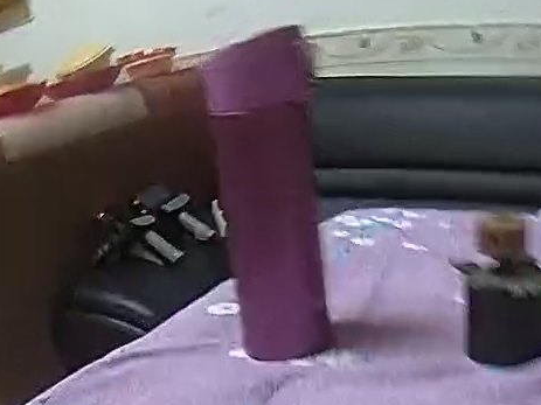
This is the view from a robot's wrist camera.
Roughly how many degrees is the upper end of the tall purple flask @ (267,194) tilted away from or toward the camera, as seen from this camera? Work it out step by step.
Ends: upper (249,31); lower (289,360)
Axis, lower to upper (right, down, forward): x=-0.13, y=-0.97, z=-0.23
Result: toward by 13 degrees
